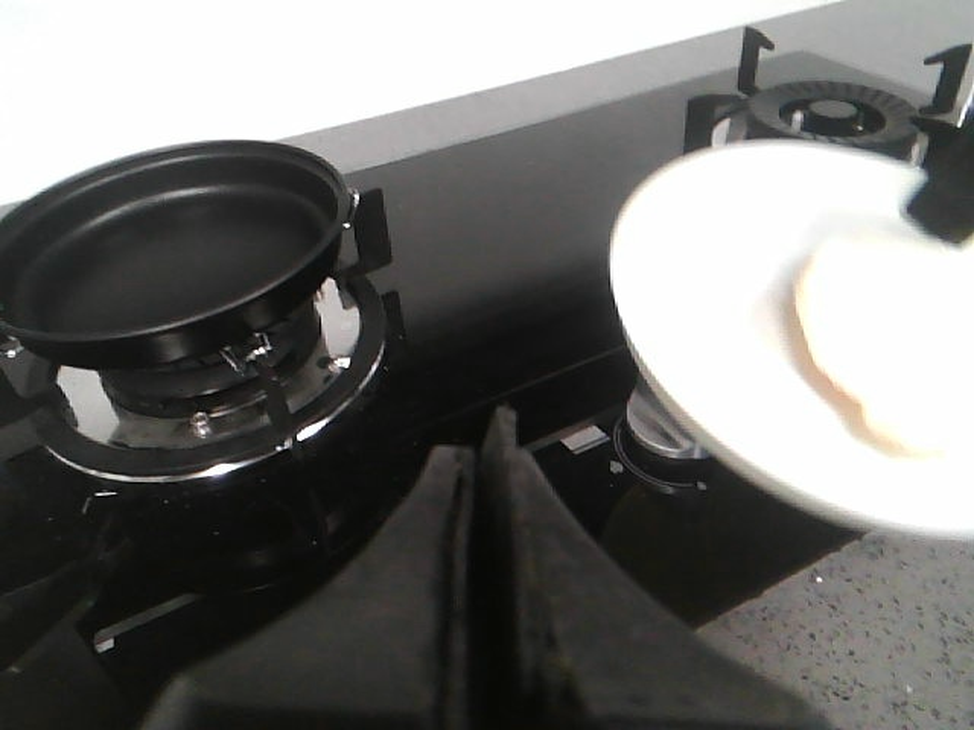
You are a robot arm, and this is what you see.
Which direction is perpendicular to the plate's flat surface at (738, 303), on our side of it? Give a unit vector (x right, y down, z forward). (0.13, -0.57, -0.81)
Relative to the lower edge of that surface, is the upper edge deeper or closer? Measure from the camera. deeper
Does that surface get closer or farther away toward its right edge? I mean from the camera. farther away
